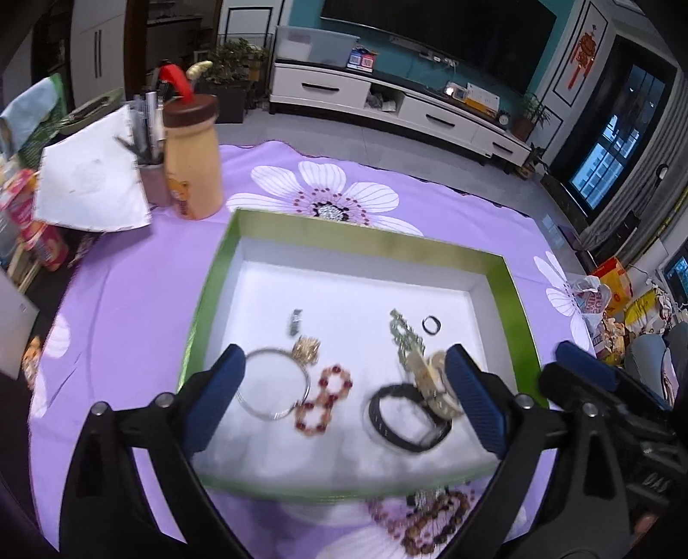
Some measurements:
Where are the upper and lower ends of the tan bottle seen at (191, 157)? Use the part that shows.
(189, 95) and (200, 219)

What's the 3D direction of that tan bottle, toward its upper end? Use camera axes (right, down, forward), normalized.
(0.21, -0.62, -0.76)

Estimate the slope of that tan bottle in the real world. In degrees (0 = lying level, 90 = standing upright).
86°

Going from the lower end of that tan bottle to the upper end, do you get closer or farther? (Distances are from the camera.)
Closer

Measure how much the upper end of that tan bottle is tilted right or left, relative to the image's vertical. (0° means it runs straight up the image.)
Left by 5°

